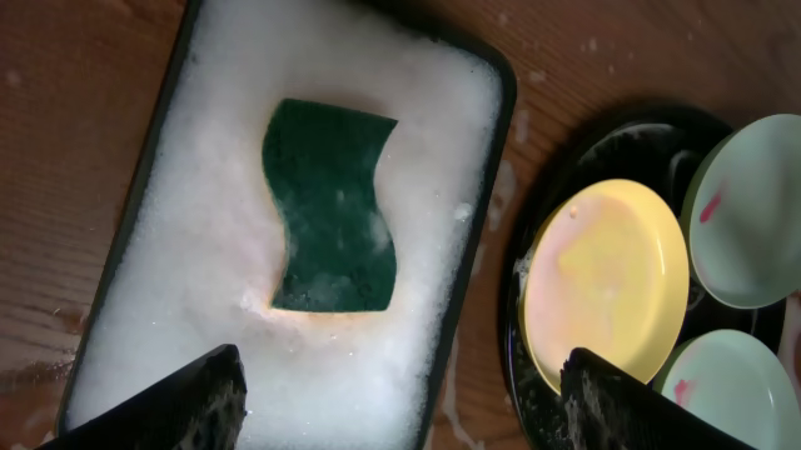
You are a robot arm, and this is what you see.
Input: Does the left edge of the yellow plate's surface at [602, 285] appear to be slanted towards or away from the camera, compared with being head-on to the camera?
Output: towards
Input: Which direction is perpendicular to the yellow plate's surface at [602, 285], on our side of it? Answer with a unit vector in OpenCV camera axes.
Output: (0.38, 0.06, -0.92)
